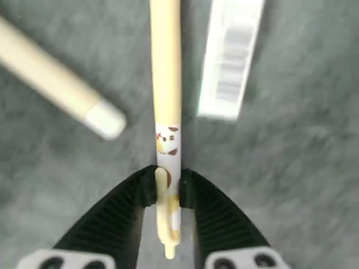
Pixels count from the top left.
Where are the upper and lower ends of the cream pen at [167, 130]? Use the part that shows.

[164, 0] and [170, 259]

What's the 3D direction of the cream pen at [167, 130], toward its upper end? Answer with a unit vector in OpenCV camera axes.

(0.00, -0.91, -0.41)

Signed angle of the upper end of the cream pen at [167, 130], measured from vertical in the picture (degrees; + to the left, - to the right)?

1

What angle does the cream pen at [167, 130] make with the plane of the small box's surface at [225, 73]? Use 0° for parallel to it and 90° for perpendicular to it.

1°

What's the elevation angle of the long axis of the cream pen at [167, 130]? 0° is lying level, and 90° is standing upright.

1°

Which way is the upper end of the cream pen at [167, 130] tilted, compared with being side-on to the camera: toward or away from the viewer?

Toward the viewer

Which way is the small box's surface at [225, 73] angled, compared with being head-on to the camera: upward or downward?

Downward

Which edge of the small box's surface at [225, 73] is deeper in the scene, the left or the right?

The right edge

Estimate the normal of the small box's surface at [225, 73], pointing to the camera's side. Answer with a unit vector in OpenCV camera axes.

(0.10, 0.38, -0.92)

